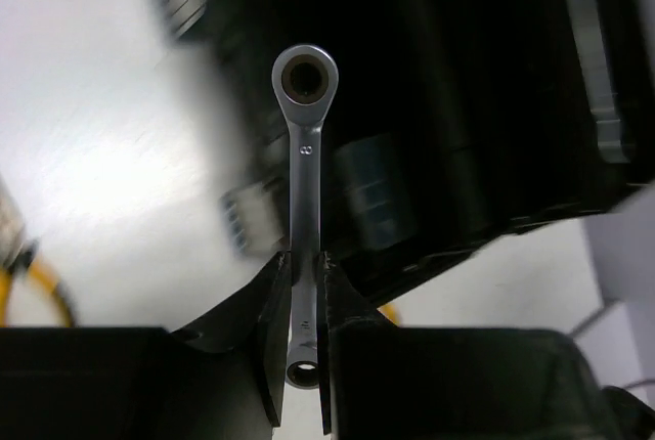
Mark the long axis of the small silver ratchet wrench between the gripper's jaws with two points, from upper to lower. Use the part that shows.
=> column 305, row 45 and column 303, row 388
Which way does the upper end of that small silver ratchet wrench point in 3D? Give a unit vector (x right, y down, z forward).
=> [0.03, -0.88, -0.47]
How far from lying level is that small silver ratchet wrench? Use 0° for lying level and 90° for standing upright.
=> 27 deg
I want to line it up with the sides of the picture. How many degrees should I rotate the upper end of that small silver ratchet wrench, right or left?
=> 0 deg
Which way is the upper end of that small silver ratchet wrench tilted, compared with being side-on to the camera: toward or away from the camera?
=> toward
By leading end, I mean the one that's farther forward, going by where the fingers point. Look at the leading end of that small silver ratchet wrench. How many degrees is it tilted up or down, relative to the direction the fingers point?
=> 67 deg up
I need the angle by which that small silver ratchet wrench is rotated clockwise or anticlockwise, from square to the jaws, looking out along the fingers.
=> 2 deg clockwise
